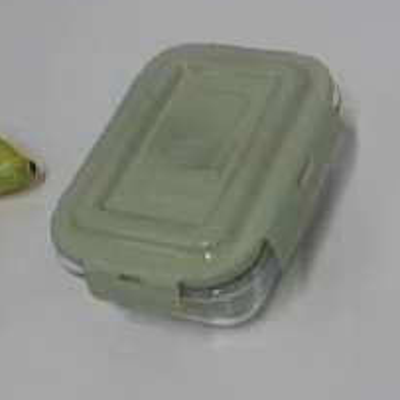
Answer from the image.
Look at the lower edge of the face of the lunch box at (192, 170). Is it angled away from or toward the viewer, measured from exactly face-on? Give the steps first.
Normal (right, down, forward): [-0.23, -0.66, -0.72]
Result: Toward
